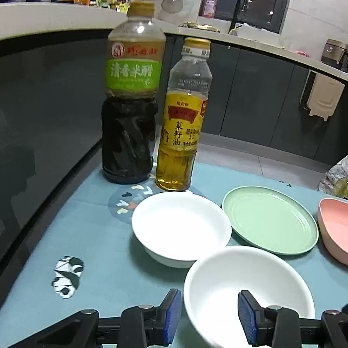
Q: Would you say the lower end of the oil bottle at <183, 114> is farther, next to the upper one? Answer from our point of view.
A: yes
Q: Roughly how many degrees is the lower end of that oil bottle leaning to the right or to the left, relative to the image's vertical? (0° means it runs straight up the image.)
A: 11° left
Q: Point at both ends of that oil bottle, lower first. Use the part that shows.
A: <170, 191> and <200, 38>
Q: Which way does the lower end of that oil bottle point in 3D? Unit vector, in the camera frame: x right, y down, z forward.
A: [-0.14, 0.88, 0.45]
